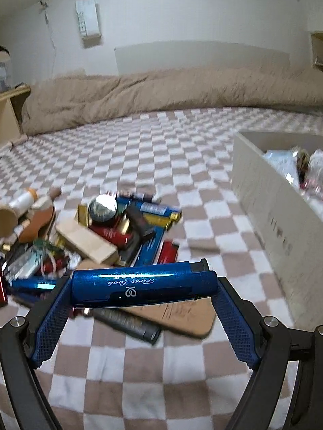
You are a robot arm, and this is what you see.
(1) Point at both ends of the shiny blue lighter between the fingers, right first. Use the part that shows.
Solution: 217,276 and 70,290
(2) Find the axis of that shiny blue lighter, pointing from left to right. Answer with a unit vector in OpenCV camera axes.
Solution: [0.99, -0.10, 0.09]
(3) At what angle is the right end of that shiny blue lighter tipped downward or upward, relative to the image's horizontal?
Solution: Up by 5 deg
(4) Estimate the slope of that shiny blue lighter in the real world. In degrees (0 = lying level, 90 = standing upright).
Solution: 6 deg
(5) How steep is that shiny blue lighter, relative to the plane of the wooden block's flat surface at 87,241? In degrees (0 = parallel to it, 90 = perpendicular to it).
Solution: 2 deg
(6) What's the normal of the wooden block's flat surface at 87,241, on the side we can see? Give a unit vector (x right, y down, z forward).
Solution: [-0.05, -0.78, -0.62]
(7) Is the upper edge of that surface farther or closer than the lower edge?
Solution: Farther
